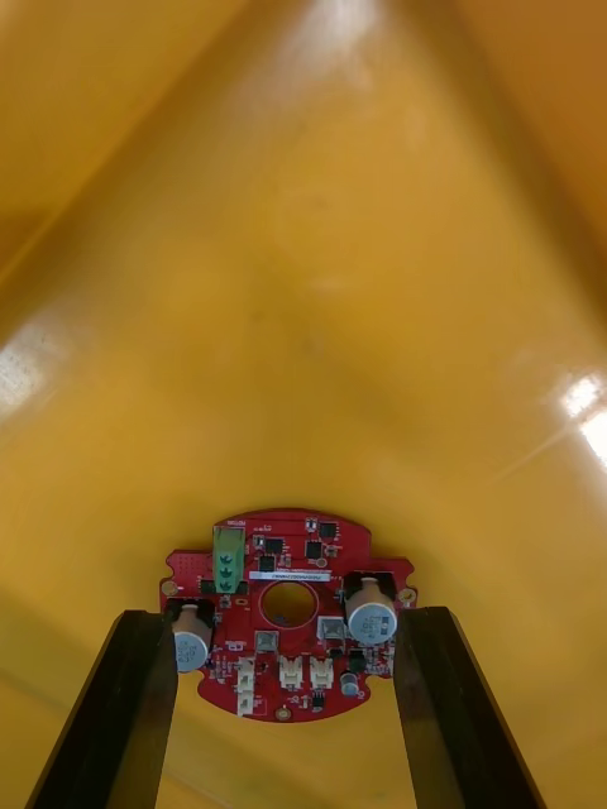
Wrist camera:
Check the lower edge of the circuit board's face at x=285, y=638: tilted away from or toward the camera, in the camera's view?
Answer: Away.
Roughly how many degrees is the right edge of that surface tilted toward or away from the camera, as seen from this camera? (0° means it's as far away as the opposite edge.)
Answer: 0°.
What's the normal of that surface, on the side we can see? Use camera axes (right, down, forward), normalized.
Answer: x=0.03, y=0.27, z=-0.96
